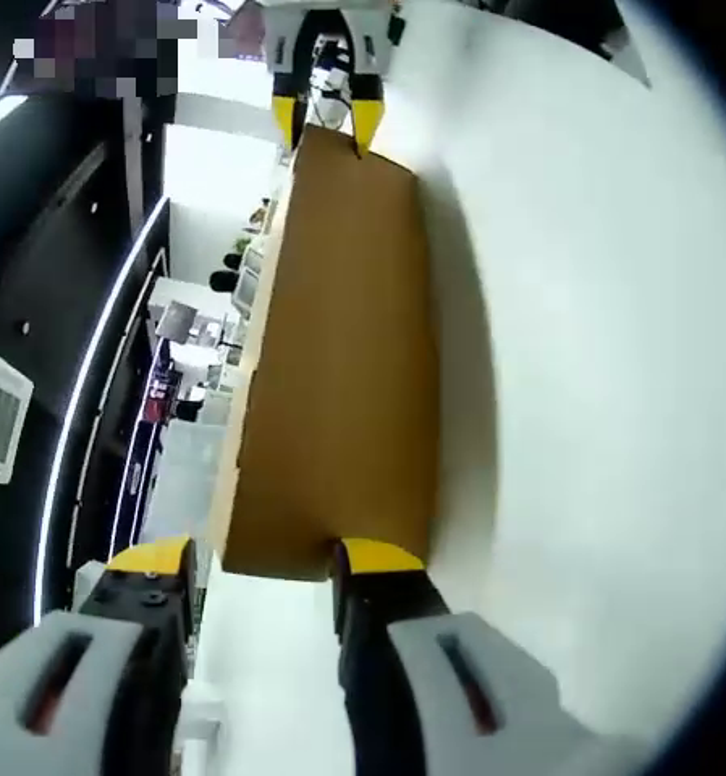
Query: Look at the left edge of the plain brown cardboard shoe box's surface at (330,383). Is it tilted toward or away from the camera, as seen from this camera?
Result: Toward the camera
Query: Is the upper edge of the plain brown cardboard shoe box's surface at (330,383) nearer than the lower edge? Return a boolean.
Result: False
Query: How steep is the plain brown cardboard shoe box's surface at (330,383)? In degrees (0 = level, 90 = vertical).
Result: 86 deg
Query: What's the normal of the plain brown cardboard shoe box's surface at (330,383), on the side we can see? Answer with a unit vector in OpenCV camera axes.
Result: (0.53, -0.29, -0.80)
